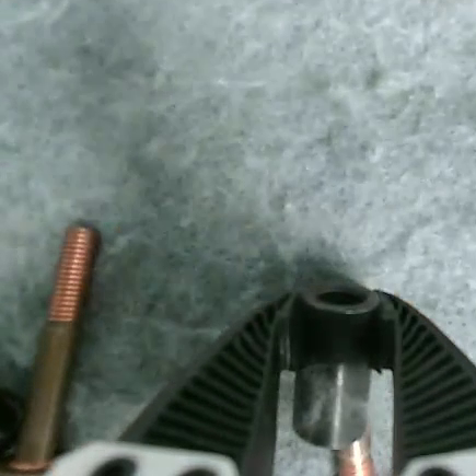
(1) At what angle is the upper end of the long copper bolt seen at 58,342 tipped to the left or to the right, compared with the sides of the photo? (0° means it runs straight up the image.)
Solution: 11° right.
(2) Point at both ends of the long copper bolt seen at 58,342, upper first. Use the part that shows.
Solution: 83,226 and 33,473
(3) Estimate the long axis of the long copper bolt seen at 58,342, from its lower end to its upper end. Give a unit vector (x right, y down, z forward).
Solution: x=0.15, y=-0.98, z=0.11
